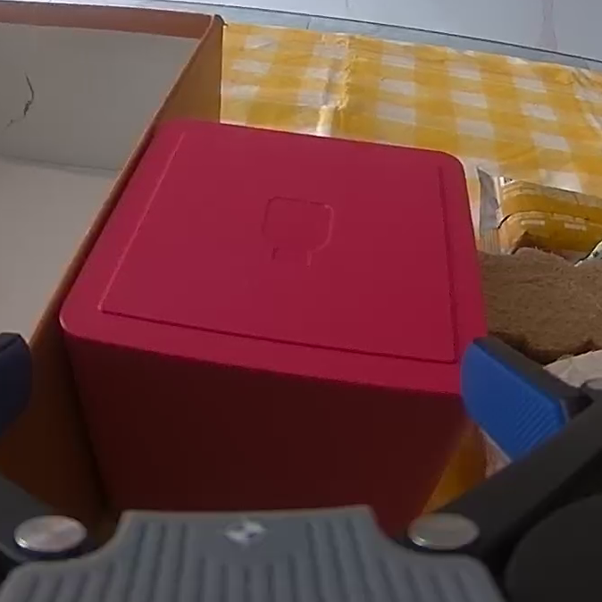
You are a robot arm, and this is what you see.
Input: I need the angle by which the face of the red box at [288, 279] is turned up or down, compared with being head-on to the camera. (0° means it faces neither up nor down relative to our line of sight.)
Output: 47° up
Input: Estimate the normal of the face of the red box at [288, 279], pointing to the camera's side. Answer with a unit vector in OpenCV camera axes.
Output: [0.09, -0.71, -0.70]
